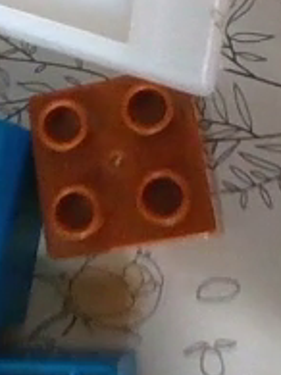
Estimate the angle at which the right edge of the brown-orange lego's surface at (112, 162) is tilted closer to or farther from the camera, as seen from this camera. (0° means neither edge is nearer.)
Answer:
closer by 7 degrees
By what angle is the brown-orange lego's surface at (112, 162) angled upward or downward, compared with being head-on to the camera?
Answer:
up by 3 degrees
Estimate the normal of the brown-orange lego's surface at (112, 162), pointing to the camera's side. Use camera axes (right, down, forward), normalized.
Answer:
x=-0.09, y=-0.02, z=-1.00
